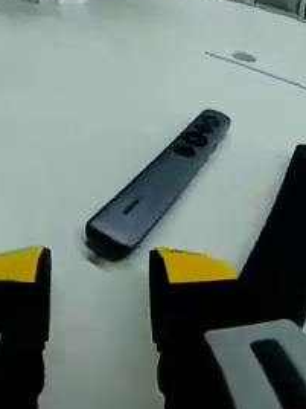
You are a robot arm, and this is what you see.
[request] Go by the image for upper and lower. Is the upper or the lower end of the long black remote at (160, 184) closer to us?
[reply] lower
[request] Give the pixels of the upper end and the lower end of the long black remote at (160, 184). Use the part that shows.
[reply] (221, 111) and (94, 253)
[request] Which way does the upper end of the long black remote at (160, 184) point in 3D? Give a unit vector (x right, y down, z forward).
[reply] (0.50, -0.57, 0.65)
